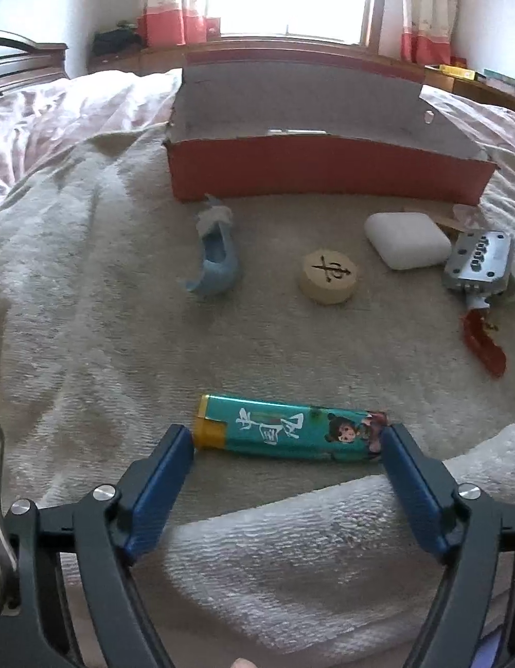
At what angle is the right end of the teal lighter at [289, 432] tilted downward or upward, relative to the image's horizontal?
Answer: 6 degrees downward
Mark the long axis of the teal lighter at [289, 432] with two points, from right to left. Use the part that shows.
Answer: [384, 440] and [194, 419]
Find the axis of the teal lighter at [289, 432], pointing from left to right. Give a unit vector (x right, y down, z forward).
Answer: x=0.99, y=0.13, z=-0.05
